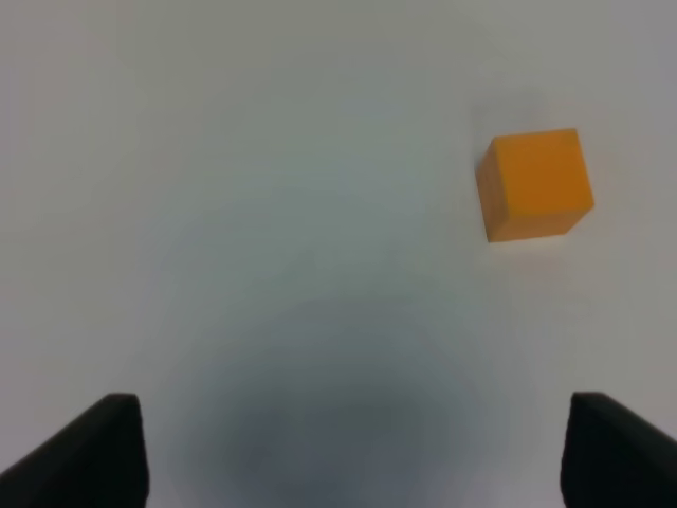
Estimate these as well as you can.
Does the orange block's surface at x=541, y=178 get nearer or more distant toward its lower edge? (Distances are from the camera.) nearer
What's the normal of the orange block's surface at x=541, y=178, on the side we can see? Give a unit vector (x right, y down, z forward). [-0.02, -0.29, -0.96]
